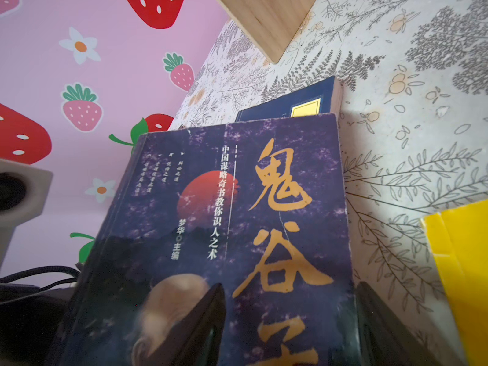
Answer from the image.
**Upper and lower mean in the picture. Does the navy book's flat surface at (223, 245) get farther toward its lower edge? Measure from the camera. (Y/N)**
N

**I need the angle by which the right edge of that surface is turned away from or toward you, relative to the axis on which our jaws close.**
Toward by 9°.

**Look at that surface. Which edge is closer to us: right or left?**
Right.

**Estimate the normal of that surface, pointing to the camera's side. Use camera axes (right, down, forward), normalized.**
x=-0.34, y=-0.42, z=-0.84

